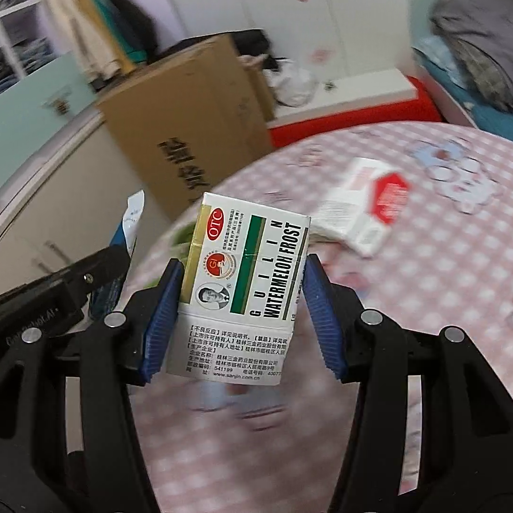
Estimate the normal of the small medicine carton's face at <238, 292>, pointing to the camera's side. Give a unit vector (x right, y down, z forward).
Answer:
x=0.20, y=0.03, z=-0.98
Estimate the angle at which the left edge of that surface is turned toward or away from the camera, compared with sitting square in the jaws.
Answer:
9 degrees toward the camera
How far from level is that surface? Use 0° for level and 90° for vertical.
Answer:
51 degrees
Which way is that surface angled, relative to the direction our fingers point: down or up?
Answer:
up
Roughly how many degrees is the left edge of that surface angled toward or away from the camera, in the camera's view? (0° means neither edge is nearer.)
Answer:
8 degrees toward the camera
